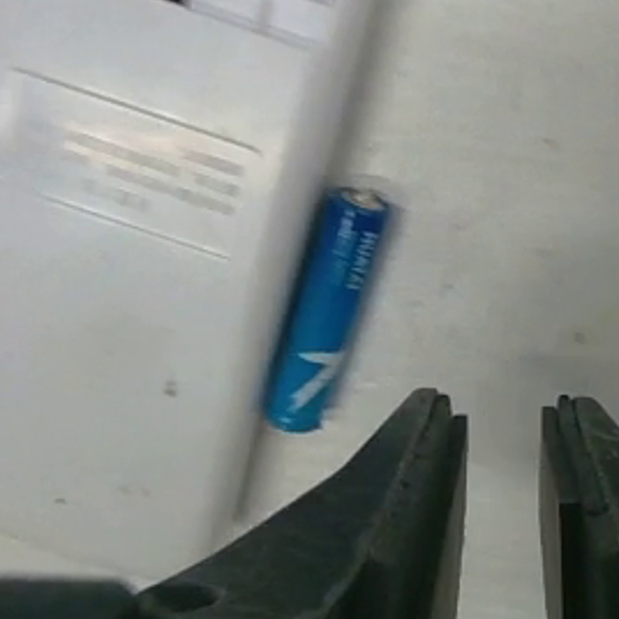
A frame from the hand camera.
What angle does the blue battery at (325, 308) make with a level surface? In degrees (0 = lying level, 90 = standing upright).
6°
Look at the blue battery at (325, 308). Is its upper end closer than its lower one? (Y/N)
Y
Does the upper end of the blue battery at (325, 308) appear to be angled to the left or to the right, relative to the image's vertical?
right
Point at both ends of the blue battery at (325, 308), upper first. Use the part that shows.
(366, 186) and (284, 432)
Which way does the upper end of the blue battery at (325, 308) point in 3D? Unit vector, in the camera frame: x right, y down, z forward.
x=0.29, y=-0.90, z=-0.33
